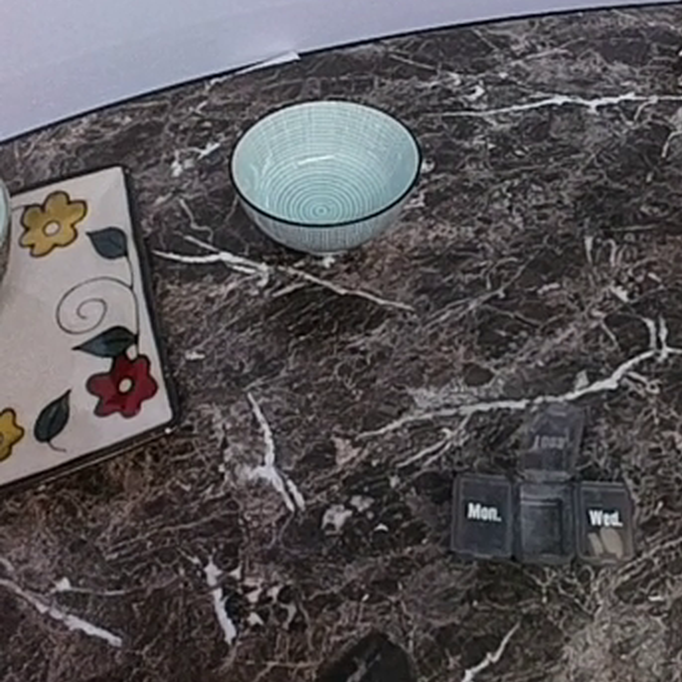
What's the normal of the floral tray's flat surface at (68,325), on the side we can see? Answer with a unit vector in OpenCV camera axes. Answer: [-0.06, -0.56, -0.83]
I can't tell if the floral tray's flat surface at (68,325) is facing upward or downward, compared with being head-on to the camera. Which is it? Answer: Up
